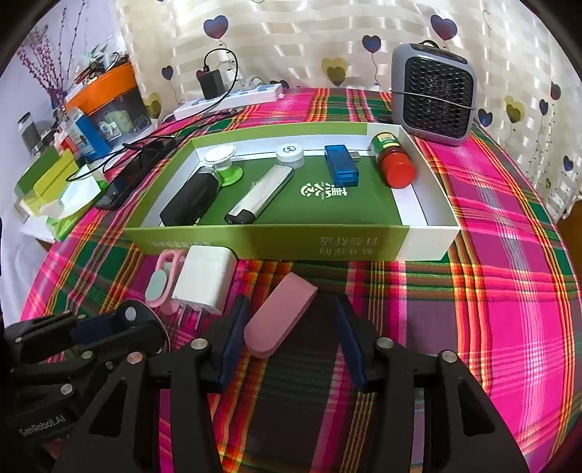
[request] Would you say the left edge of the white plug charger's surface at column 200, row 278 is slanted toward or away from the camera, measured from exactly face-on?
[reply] away
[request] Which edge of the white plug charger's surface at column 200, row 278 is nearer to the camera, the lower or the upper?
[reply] lower
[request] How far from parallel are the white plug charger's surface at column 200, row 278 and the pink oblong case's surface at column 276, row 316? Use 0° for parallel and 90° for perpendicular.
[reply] 3 degrees
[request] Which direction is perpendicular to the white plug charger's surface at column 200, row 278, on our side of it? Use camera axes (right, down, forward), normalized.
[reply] x=-0.11, y=-0.59, z=-0.80
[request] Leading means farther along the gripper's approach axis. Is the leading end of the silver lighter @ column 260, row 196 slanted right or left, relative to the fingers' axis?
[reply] right
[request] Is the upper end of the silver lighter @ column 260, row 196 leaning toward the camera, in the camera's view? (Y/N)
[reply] N
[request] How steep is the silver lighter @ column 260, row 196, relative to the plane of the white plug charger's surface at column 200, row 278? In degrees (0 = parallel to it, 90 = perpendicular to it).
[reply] 4 degrees
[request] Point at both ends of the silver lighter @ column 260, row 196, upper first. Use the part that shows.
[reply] column 289, row 165 and column 232, row 227
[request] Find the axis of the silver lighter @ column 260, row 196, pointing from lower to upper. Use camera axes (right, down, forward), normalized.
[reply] x=0.46, y=-0.70, z=0.54
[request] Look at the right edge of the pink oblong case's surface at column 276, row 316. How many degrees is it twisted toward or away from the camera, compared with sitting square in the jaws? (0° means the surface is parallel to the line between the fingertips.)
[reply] 5 degrees toward
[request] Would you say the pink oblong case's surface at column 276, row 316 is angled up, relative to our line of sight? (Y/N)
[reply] Y
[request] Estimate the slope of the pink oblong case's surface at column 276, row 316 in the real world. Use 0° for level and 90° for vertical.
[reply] 3 degrees
